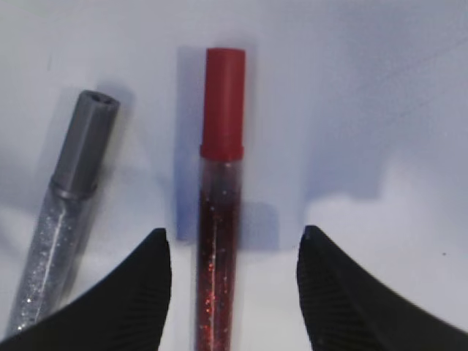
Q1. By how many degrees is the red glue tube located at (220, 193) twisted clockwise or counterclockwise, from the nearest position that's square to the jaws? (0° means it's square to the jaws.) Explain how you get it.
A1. Ends: upper (226, 48); lower (212, 350)
Axis, lower to upper (right, down, forward): [0.06, -0.93, -0.36]
Fingers: [-0.02, -0.45, 0.89]
Result: 3 degrees CW

